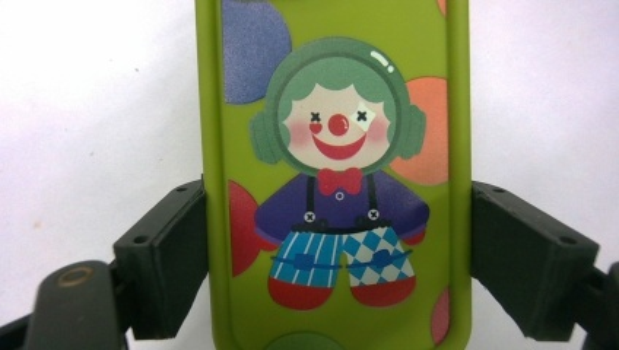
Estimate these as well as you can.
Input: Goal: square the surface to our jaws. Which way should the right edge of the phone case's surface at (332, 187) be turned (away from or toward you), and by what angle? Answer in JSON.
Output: {"turn": "toward", "degrees": 1}
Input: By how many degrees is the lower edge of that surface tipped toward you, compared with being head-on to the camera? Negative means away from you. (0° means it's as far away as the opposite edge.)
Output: -5
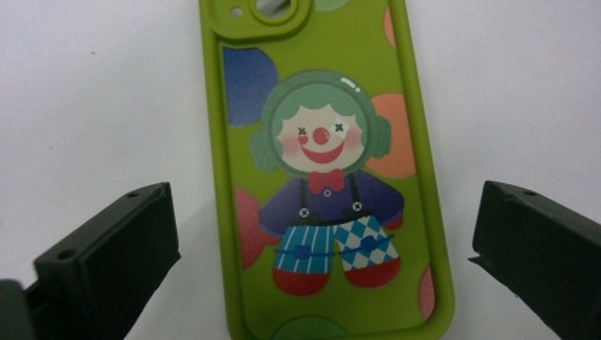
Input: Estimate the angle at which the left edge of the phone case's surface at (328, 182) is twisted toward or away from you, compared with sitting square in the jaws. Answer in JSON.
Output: {"direction": "none", "degrees": 0}
